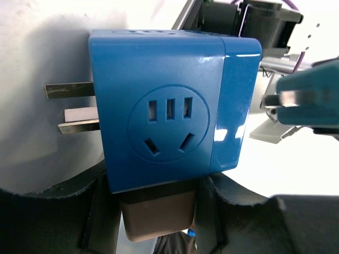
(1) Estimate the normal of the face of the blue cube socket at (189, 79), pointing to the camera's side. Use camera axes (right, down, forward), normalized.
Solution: (0.31, 0.42, -0.85)
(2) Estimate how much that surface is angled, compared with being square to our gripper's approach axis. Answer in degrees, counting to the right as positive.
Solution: 20
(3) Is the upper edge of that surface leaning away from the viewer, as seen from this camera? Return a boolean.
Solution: false
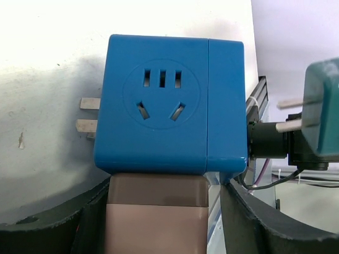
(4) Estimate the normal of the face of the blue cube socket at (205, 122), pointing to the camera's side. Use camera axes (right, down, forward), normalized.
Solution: (-0.01, -0.35, -0.94)
